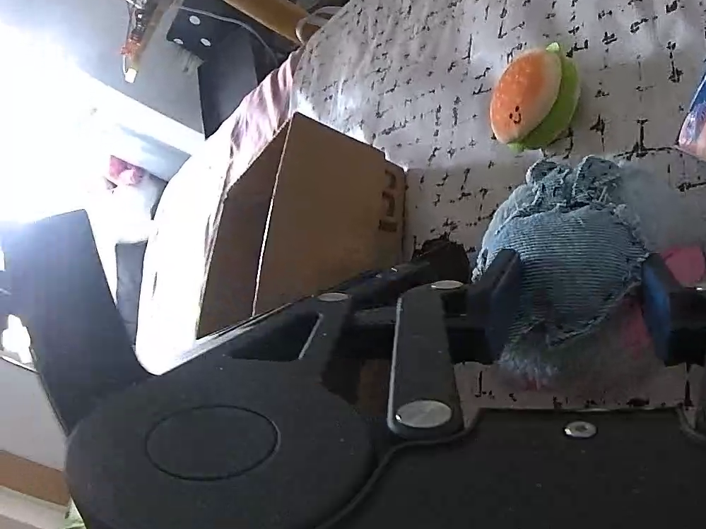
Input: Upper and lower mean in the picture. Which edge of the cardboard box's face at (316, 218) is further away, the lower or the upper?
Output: upper
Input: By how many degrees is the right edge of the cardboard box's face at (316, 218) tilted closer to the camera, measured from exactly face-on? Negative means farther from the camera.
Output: -25
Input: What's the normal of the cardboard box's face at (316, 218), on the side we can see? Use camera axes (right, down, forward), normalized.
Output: [0.44, -0.35, -0.83]
